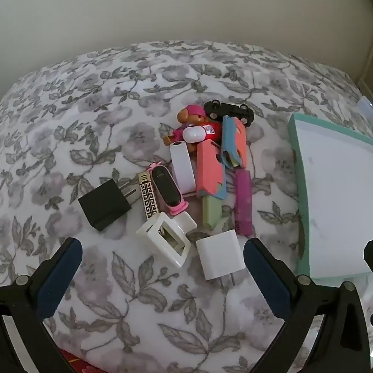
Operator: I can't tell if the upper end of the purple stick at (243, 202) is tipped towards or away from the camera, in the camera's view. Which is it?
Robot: away
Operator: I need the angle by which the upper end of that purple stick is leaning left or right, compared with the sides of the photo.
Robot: left by 1°
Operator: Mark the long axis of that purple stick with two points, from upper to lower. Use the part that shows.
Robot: (241, 168) and (243, 237)
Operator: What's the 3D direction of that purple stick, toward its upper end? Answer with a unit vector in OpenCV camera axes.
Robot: (0.08, -0.91, 0.41)
